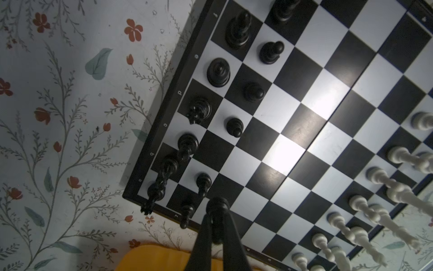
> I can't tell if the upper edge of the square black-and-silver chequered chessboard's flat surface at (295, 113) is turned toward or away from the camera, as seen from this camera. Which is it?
toward the camera
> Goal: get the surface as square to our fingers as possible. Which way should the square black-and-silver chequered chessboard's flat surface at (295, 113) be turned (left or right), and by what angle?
0°
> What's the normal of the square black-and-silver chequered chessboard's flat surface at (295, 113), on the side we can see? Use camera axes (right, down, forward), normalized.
(0.01, 0.28, -0.96)
